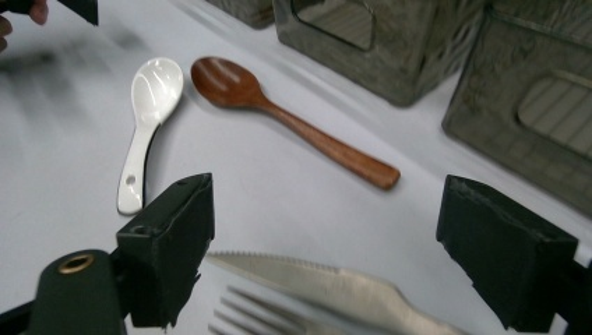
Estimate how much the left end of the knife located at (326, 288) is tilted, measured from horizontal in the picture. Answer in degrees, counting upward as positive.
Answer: 17
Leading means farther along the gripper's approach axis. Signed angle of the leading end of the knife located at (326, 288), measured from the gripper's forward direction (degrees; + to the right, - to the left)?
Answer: -70
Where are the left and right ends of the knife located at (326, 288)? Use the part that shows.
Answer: (208, 251) and (465, 330)
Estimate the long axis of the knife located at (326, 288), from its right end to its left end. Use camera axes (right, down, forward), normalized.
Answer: x=-0.94, y=-0.18, z=0.29
